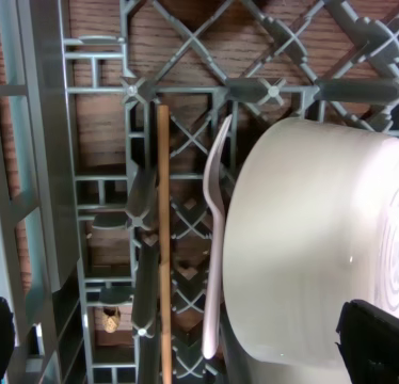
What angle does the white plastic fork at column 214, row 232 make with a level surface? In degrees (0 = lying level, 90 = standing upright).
4°
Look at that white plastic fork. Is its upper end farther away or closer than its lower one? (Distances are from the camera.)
closer
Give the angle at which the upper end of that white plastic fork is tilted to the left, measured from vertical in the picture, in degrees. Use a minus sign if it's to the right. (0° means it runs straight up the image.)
-1
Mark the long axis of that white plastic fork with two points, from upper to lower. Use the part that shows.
column 215, row 115 and column 213, row 358
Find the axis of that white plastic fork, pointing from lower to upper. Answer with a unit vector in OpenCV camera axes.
(0.00, -0.97, -0.23)
